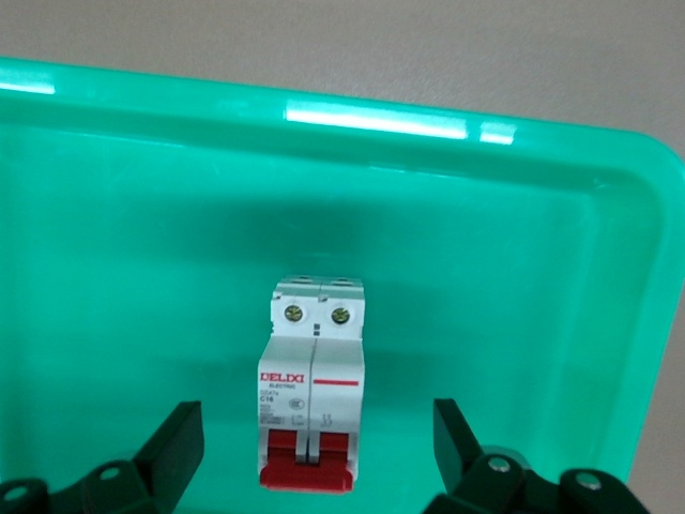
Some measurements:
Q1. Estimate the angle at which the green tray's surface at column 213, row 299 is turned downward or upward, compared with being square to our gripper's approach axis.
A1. 5 degrees down

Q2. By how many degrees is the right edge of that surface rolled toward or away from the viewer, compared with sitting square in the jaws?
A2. 2 degrees toward

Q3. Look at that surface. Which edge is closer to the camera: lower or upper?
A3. Upper

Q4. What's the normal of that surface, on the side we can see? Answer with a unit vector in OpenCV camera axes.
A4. x=-0.03, y=0.20, z=-0.98

